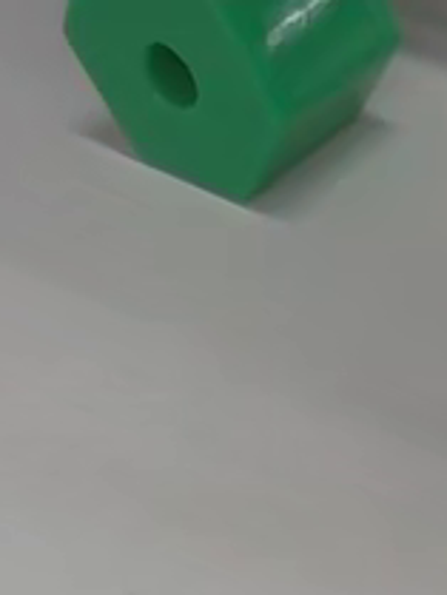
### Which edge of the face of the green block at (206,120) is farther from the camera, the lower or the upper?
lower

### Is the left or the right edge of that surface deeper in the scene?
left

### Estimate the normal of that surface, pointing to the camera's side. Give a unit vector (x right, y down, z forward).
x=-0.57, y=0.52, z=-0.63

